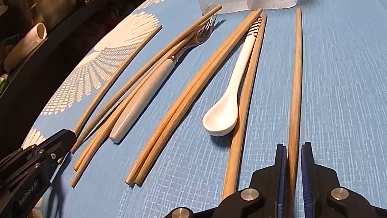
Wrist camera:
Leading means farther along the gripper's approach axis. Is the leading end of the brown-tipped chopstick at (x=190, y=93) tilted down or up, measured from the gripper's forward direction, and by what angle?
30° up
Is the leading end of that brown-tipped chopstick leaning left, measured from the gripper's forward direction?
nope
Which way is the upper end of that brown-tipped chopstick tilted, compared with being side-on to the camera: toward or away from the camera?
away
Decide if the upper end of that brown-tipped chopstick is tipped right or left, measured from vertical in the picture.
right
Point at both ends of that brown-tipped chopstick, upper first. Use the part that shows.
(x=261, y=9) and (x=131, y=186)
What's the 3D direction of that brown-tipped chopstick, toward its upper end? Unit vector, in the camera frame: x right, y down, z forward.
(0.50, -0.72, 0.48)
